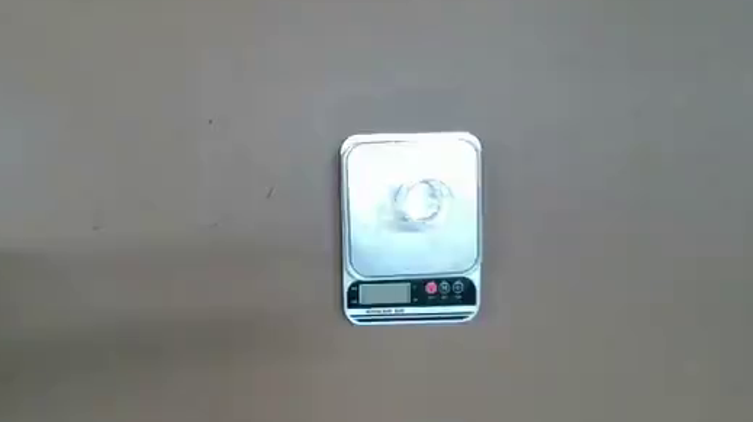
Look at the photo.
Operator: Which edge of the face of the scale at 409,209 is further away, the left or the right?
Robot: Right.
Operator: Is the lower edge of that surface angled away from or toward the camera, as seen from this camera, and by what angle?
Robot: 5 degrees away.
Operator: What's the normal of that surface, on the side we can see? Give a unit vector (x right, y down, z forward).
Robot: [0.11, 0.09, -0.99]
